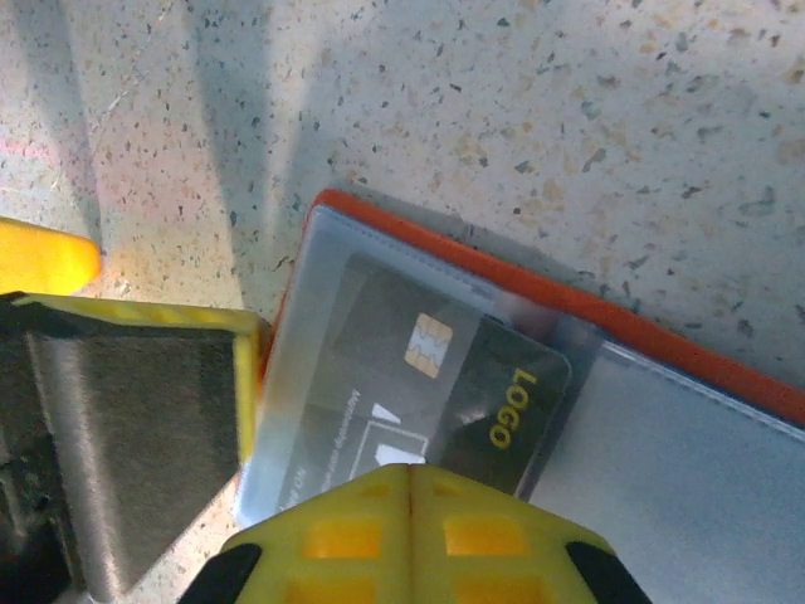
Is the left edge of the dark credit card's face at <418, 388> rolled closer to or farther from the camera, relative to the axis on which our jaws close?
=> farther
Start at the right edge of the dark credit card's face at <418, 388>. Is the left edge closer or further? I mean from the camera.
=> further
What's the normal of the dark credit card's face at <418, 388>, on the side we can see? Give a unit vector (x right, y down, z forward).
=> (-0.53, 0.03, -0.85)
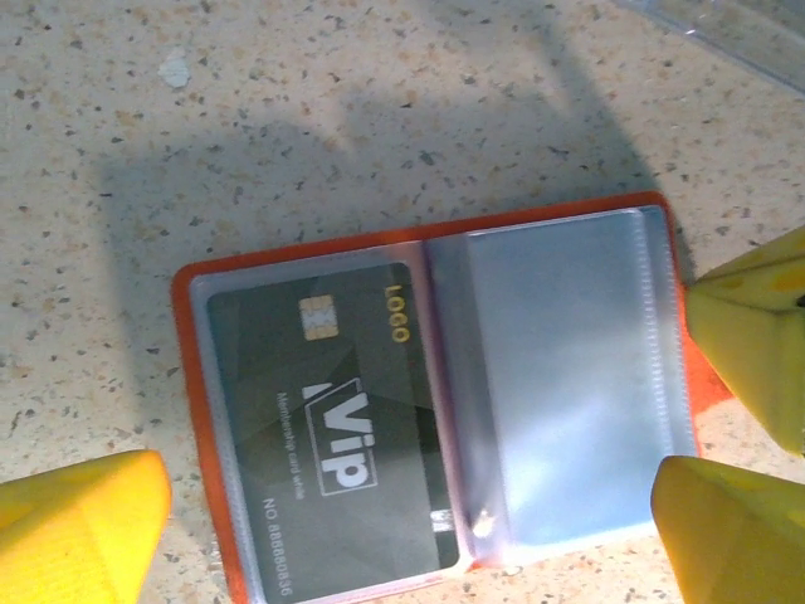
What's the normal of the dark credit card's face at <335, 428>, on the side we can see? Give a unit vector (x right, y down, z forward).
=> (0.11, 0.04, -0.99)
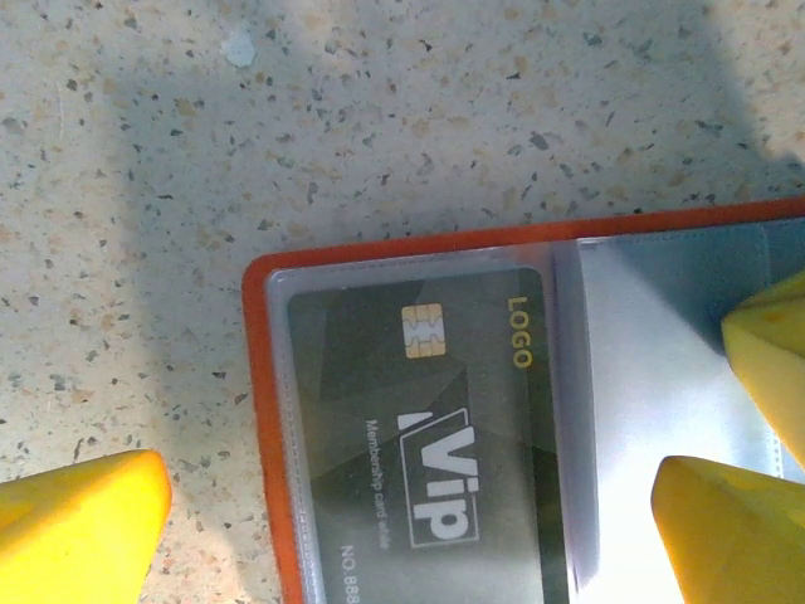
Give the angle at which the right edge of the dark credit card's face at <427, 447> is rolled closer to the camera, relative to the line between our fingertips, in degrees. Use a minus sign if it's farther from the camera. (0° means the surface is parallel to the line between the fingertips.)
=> 1
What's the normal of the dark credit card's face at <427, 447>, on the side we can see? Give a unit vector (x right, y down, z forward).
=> (-0.03, 0.02, -1.00)
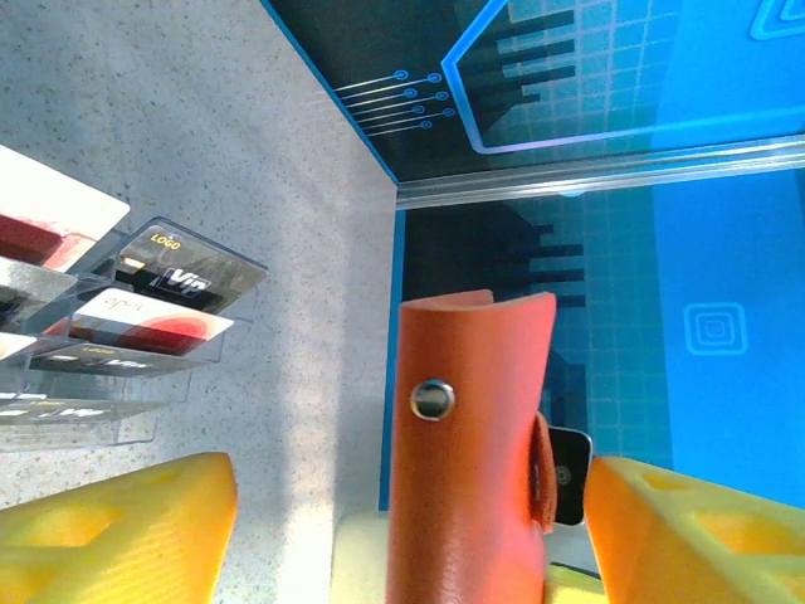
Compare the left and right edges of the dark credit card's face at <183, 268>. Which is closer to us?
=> left
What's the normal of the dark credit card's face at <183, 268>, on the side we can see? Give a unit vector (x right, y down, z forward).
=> (0.48, 0.80, -0.36)
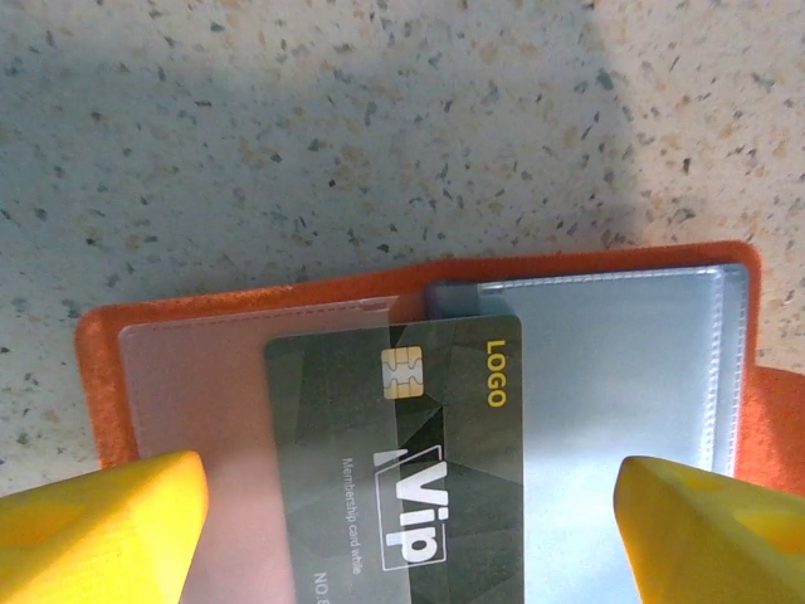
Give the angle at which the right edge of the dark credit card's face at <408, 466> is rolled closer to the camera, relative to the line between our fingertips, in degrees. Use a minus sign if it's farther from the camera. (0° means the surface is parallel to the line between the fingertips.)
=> -8
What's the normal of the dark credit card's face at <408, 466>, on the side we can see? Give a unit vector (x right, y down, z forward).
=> (0.12, 0.20, -0.97)
